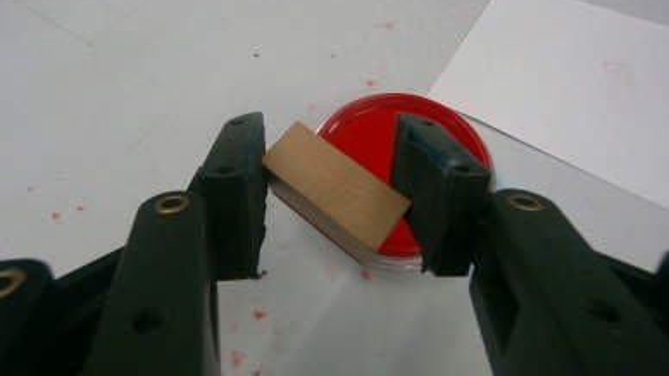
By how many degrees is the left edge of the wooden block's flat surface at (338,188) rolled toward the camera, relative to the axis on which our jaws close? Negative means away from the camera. 2
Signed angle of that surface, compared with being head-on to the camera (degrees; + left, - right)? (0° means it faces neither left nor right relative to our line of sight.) -7
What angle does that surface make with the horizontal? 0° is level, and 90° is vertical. 8 deg
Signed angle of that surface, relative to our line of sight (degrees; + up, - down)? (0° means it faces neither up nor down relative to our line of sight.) 24
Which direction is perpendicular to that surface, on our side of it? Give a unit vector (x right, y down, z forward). [0.10, -0.41, -0.91]
